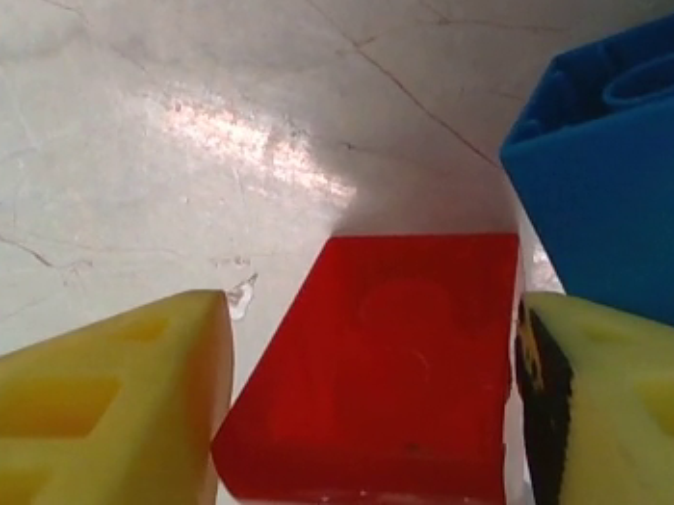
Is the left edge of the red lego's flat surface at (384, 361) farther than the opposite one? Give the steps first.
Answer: Normal (right, down, forward): (-0.14, -0.86, -0.49)
Result: Yes.
